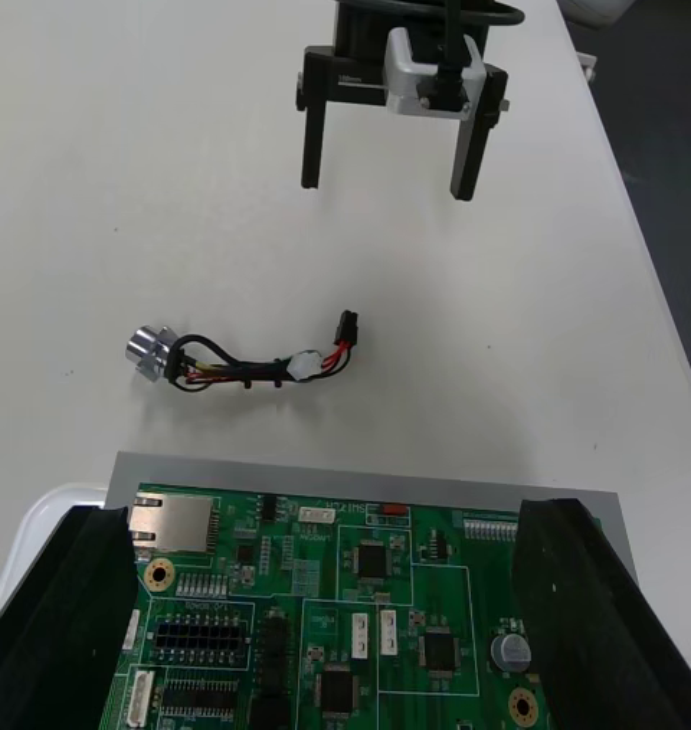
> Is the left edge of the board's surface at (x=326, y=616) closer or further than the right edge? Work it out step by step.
Normal (right, down, forward): (0.17, -0.43, -0.89)
Result: Closer.
